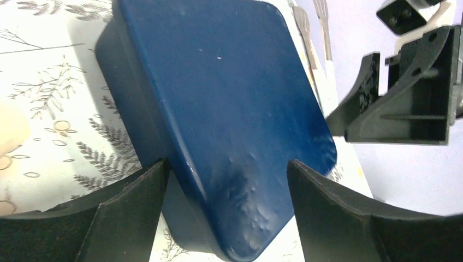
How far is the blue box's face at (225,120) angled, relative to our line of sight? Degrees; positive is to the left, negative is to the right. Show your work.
Normal (right, down, forward): [0.65, -0.26, -0.71]
Result: -41
